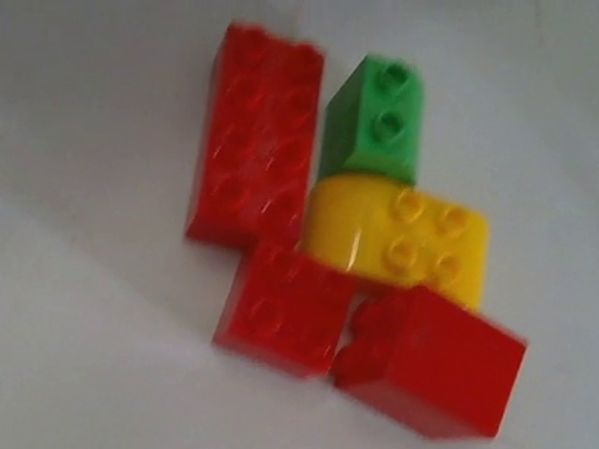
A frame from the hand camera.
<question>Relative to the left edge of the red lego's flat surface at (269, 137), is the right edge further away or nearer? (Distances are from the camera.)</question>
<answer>Further away.</answer>
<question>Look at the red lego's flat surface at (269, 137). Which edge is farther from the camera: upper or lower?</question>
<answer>Upper.</answer>
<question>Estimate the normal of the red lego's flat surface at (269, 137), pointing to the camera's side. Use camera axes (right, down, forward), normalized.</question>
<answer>x=0.38, y=-0.38, z=-0.84</answer>
